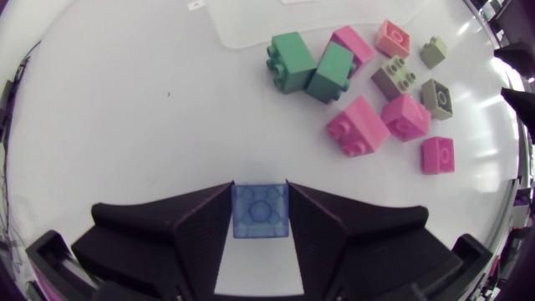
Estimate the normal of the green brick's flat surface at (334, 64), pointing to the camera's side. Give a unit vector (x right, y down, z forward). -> (0.04, -0.11, -0.99)
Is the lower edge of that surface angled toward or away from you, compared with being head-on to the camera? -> Toward me
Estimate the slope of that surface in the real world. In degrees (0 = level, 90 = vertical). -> 0°
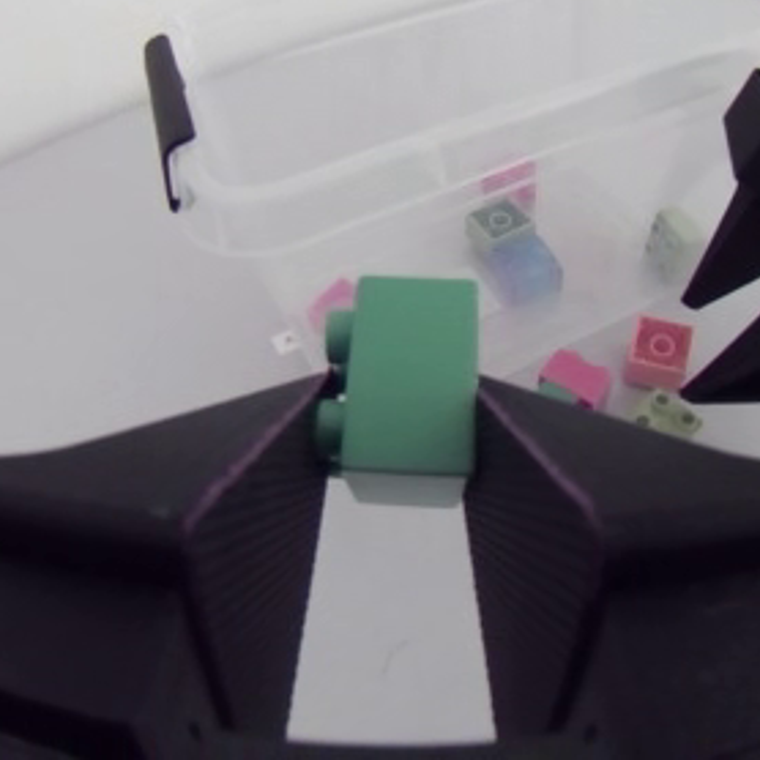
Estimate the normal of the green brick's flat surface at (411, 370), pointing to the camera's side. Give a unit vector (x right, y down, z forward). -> (0.01, -0.29, -0.96)
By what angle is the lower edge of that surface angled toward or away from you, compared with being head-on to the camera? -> Toward me by 18°
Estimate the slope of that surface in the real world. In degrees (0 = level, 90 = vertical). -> 19°
